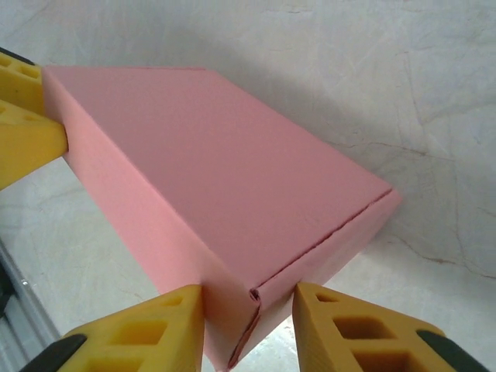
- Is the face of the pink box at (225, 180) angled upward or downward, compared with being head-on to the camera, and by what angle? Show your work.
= Normal (right, down, forward): (0.25, -0.76, -0.59)
Result: 53 degrees up
